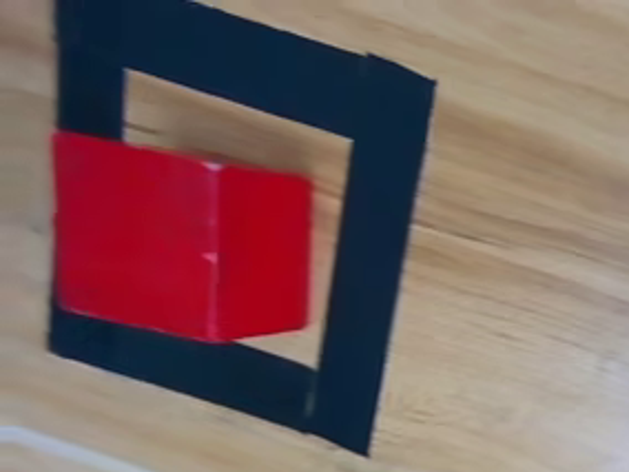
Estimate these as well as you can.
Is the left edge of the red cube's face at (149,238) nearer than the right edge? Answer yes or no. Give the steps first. Normal (right, down, forward): [-0.47, 0.08, -0.88]
Result: No
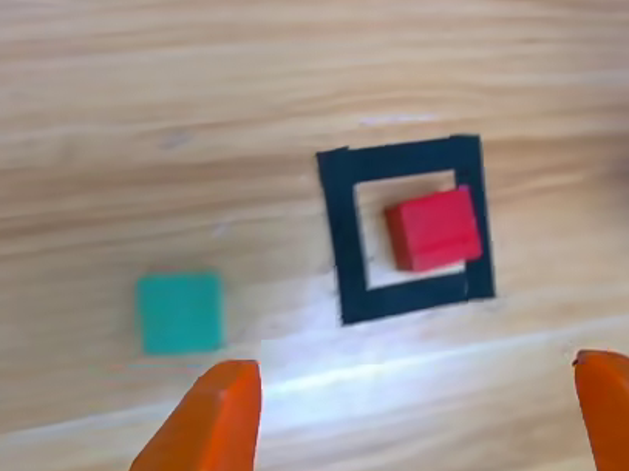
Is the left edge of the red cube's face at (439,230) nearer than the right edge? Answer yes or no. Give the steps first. Normal (right, down, forward): [0.24, -0.02, -0.97]
Result: Yes
